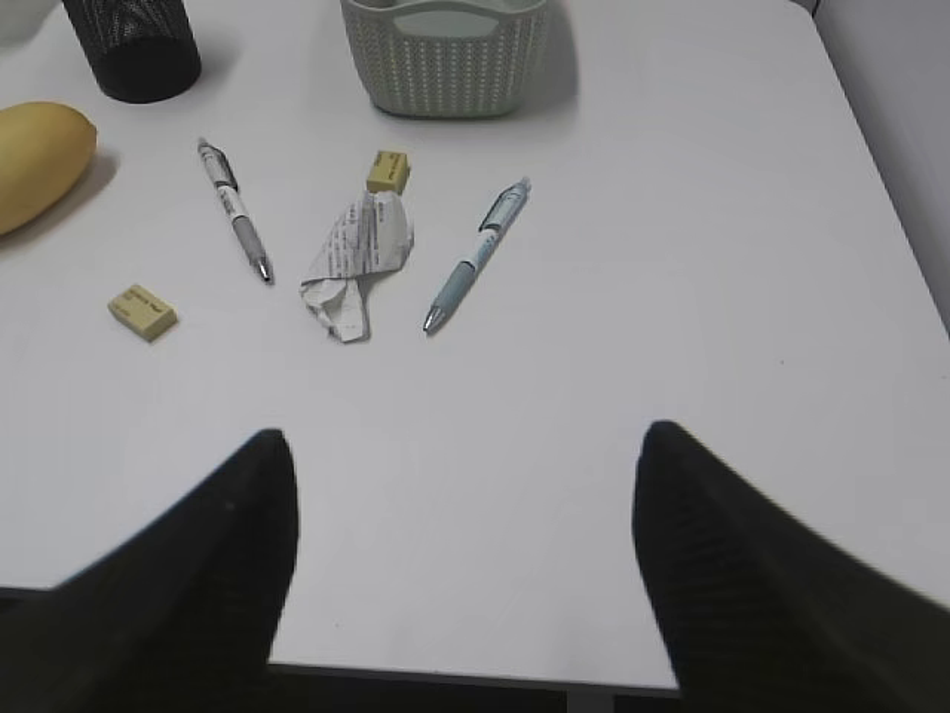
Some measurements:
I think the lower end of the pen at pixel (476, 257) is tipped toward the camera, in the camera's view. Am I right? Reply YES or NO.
YES

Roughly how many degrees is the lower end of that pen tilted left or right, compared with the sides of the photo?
32 degrees left.

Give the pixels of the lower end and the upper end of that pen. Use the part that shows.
(427, 334) and (526, 178)

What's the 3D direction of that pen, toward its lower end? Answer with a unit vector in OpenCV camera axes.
[-0.42, 0.73, -0.54]

